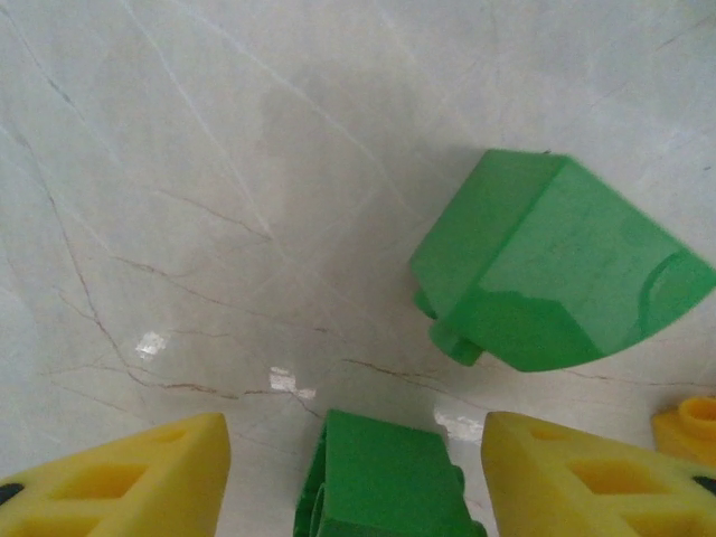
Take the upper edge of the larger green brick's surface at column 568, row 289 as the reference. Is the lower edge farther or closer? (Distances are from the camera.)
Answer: farther
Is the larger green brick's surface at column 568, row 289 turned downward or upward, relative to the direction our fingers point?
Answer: upward
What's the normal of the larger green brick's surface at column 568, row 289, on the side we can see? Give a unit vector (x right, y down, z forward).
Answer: x=0.03, y=0.27, z=-0.96
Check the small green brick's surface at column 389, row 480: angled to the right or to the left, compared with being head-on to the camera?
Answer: to the right
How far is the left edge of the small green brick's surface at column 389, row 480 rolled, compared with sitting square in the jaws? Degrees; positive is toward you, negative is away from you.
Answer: 16
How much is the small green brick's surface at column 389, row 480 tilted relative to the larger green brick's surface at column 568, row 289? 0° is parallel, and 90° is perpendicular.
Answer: 88°
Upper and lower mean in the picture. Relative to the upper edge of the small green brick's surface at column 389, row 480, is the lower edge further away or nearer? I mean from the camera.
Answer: nearer
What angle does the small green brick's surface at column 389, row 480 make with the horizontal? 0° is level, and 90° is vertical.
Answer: 88°
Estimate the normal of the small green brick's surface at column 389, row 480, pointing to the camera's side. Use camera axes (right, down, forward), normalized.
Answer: x=0.27, y=-0.92, z=-0.29
